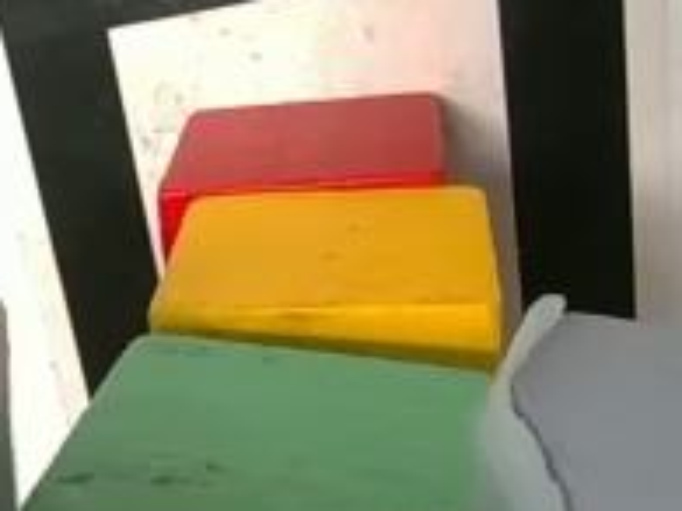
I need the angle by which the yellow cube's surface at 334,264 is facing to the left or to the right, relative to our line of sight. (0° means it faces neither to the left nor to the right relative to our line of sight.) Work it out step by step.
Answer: Normal (right, down, forward): (-0.05, -0.91, -0.41)
Result: 7 deg left
